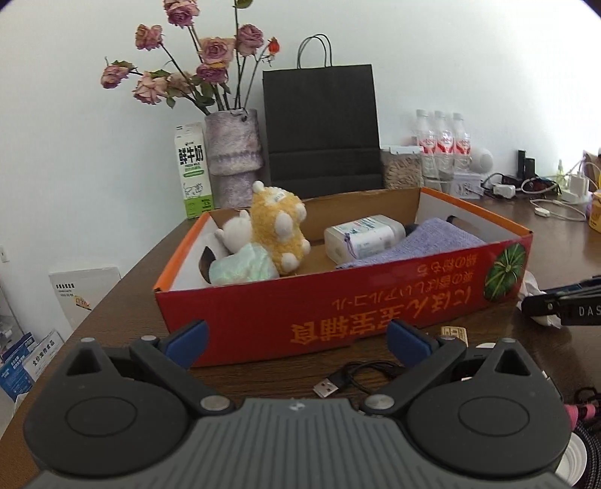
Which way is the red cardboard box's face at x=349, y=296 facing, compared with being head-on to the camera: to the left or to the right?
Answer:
to the right
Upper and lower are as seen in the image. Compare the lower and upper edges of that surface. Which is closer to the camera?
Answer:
the upper edge
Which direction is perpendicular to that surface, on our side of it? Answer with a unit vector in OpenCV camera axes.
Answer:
(0.15, 0.40, -0.91)
